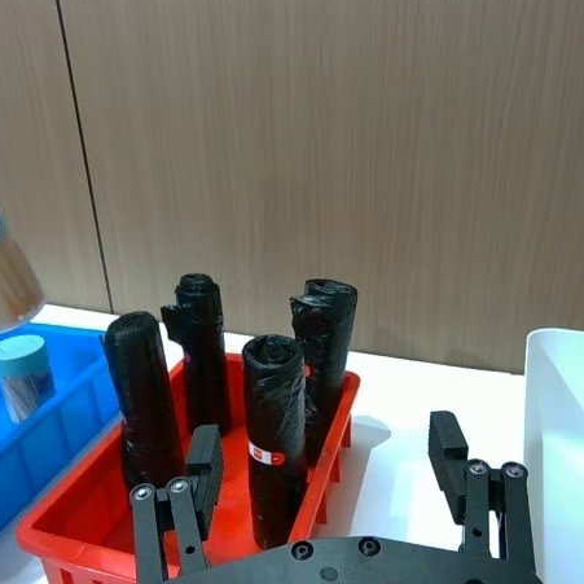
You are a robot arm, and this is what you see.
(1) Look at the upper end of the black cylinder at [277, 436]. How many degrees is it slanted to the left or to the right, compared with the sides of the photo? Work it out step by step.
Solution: Ends: upper [277, 335]; lower [277, 548]
Result: 0°
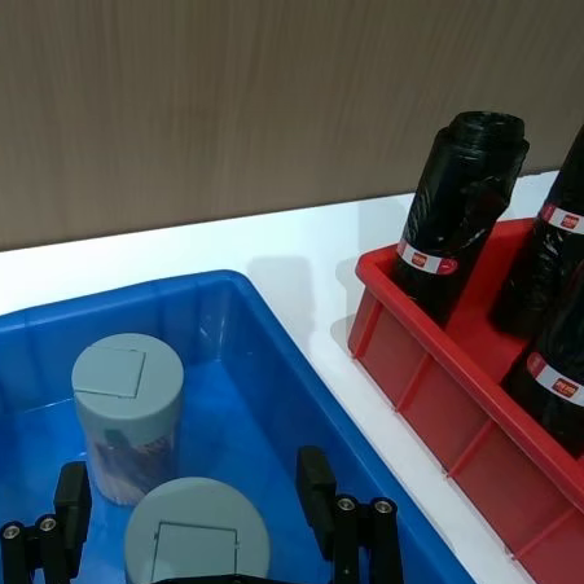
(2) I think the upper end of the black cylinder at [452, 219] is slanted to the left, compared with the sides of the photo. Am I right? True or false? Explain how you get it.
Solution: Ends: upper [497, 113]; lower [412, 314]
Result: false
